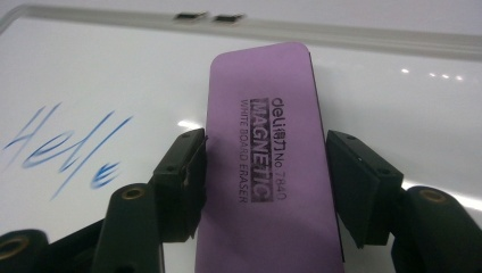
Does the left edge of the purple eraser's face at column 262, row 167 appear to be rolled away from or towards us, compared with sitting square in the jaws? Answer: Away from us.
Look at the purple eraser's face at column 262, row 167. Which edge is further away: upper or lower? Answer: The upper edge.
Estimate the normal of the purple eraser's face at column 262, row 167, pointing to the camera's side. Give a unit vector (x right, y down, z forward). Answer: x=-0.19, y=-0.39, z=-0.90
